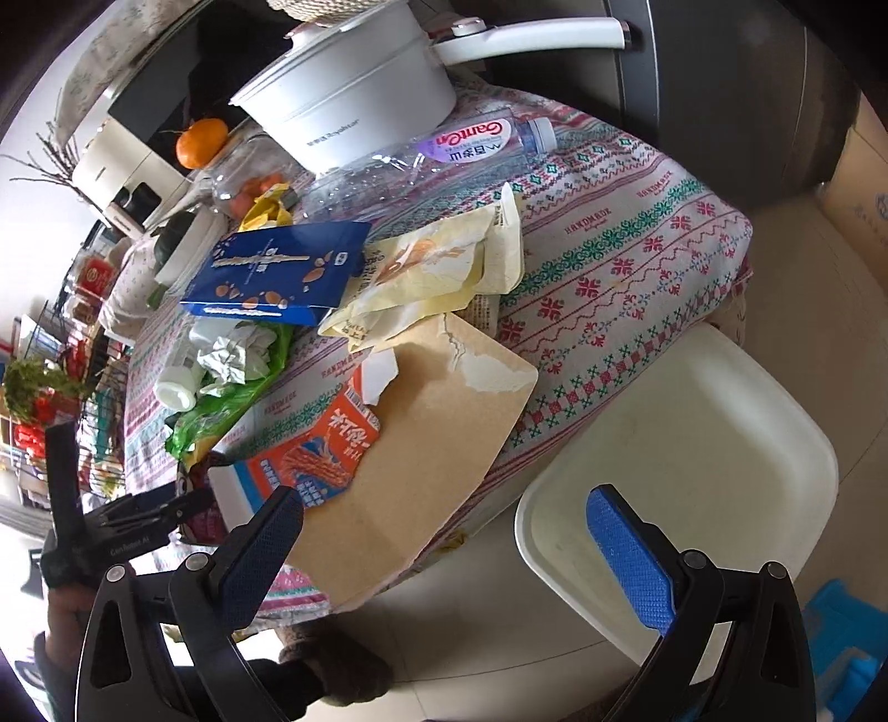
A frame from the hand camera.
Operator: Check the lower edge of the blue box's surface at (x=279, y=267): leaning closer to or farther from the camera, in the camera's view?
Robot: Closer.
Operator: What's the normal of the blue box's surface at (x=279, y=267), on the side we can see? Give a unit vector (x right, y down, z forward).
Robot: x=-0.01, y=-0.43, z=-0.90
